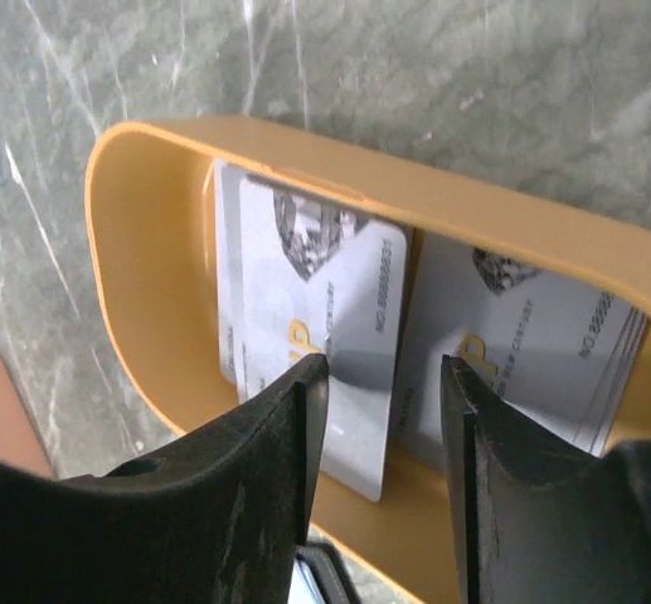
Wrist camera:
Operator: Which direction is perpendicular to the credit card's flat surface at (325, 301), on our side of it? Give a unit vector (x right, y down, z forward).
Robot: (-0.66, 0.33, -0.67)
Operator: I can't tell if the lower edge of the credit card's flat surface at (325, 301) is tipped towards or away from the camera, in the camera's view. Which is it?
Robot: Away from the camera.
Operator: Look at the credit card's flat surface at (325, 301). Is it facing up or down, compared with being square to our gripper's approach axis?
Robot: Up.
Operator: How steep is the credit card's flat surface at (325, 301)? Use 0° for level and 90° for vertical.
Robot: 1 degree.
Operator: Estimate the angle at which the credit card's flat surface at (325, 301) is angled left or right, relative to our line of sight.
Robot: Left by 45 degrees.
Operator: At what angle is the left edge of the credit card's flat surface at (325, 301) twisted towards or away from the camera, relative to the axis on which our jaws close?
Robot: Away from the camera by 34 degrees.
